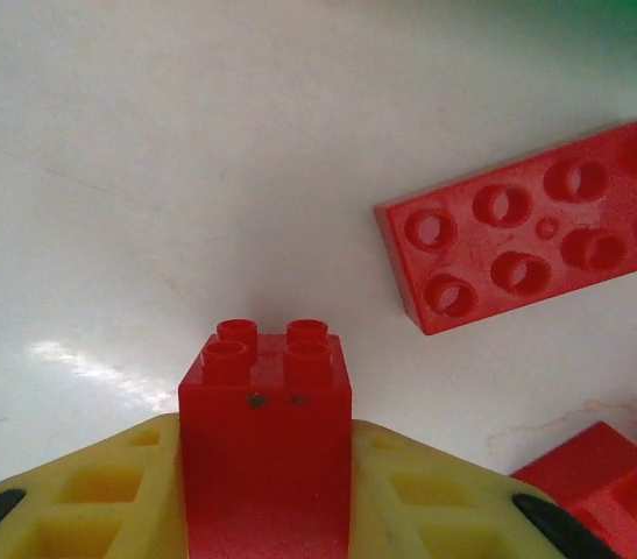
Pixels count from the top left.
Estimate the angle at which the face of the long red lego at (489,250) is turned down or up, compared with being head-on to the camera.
7 degrees down.
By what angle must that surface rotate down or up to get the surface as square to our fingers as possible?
Turn it 17 degrees down.
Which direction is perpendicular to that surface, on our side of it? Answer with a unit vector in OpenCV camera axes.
[0.03, 0.17, -0.98]
